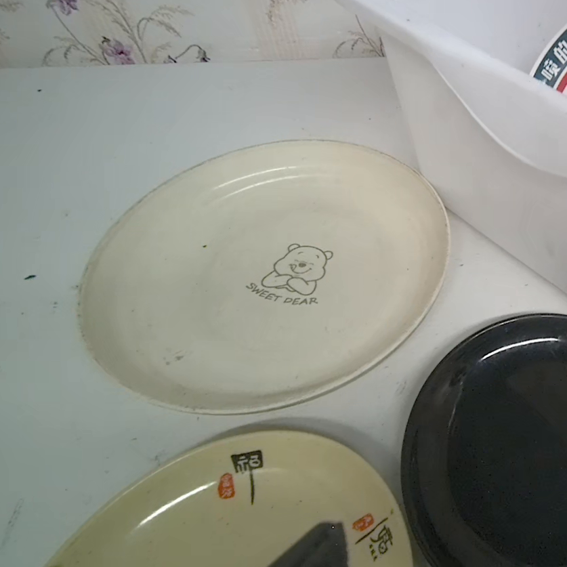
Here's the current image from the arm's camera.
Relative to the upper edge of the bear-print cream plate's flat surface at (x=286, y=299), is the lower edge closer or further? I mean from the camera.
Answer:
closer
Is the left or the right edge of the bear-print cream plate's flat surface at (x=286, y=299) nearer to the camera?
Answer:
right
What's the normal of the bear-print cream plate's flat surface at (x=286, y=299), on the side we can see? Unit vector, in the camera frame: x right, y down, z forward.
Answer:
[-0.32, -0.61, -0.73]
